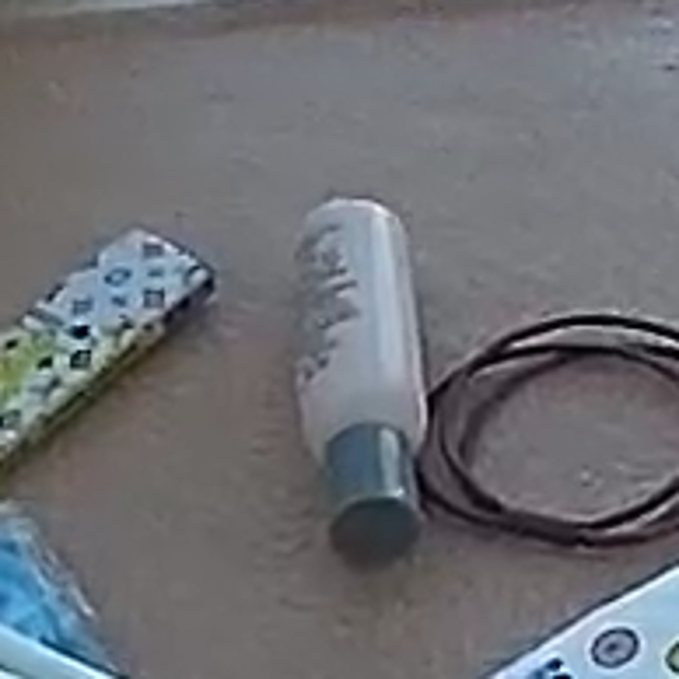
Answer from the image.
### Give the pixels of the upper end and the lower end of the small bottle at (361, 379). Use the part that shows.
(349, 196) and (374, 562)

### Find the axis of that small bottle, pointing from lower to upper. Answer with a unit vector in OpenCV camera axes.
(-0.05, -0.72, 0.69)

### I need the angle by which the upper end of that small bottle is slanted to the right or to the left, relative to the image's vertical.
left by 4°

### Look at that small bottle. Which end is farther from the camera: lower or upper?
upper

